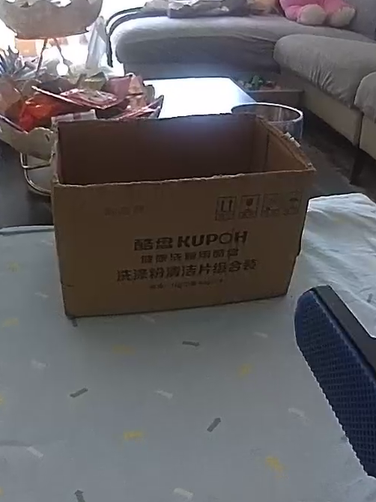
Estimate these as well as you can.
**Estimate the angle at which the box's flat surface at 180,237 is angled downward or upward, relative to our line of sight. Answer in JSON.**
{"direction": "down", "degrees": 37}

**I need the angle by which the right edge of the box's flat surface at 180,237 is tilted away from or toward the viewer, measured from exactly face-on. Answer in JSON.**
{"direction": "away", "degrees": 14}

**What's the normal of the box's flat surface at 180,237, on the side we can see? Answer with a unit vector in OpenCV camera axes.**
x=0.21, y=0.61, z=-0.76

